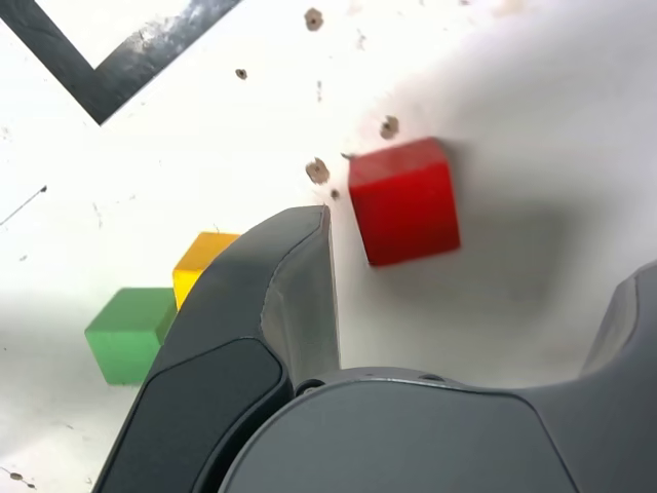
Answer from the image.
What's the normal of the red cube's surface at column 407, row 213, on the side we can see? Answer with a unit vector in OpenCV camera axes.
[-0.06, 0.47, -0.88]
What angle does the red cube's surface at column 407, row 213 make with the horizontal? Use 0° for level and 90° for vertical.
1 deg
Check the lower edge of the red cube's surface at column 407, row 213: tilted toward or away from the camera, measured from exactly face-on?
away
